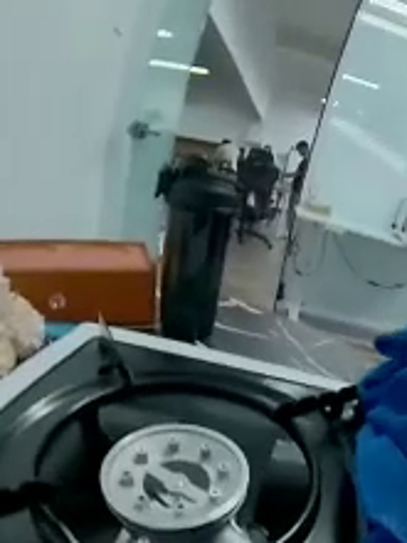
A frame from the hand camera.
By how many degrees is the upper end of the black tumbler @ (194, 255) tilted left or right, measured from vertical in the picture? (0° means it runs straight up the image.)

9 deg right

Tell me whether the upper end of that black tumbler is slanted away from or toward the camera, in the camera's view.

toward

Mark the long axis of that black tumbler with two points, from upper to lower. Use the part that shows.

(210, 167) and (183, 341)

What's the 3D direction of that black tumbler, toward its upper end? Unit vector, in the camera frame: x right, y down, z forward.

x=0.15, y=-0.94, z=-0.30

